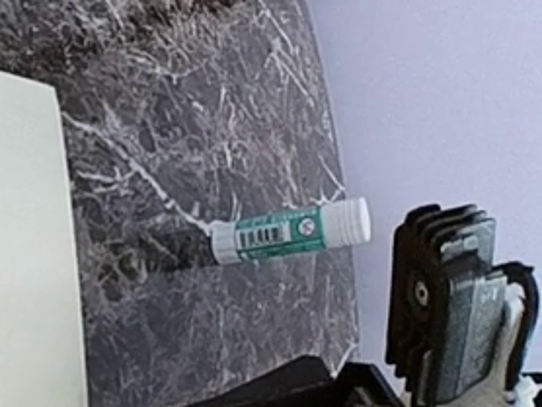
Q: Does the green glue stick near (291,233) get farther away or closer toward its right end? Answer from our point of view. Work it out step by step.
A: Ends: right (369,218); left (212,247)
Axis, left to right (right, down, forward): (0.94, -0.18, -0.29)
Result: closer
